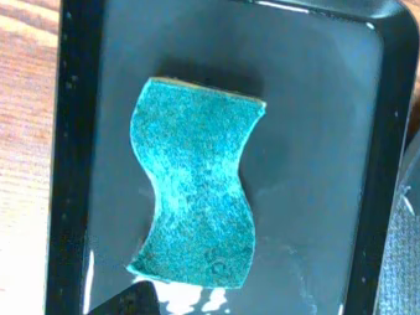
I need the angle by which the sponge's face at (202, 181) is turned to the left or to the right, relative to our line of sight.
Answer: 4 degrees left
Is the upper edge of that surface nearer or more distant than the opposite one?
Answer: nearer
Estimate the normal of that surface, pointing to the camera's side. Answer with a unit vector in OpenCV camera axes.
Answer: (-0.05, 0.15, -0.99)
